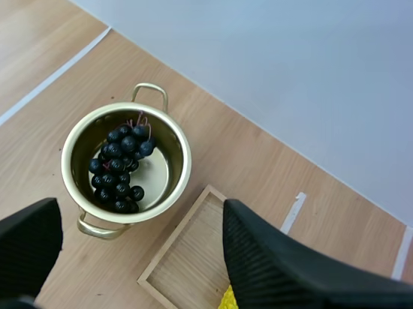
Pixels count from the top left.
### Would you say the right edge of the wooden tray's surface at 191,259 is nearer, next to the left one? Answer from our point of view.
No.

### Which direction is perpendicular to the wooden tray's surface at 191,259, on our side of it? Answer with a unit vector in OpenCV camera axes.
[0.21, -0.36, -0.91]

